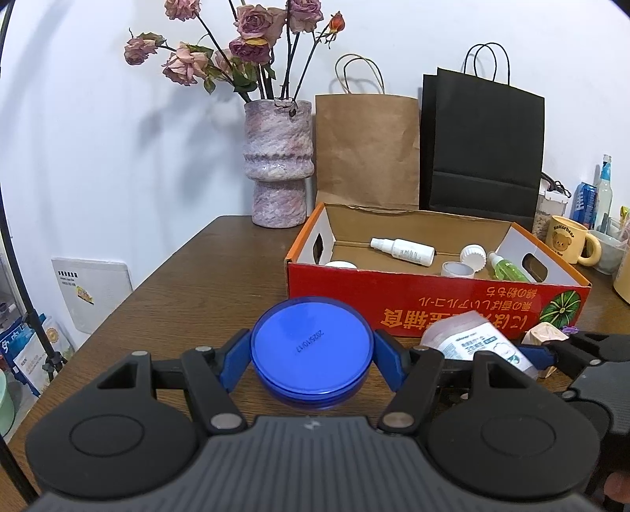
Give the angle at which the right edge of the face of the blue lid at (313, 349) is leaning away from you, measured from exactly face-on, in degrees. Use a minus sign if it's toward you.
-2
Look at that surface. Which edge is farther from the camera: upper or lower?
upper
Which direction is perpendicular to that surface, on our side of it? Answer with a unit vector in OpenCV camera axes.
(-0.02, -0.79, -0.61)
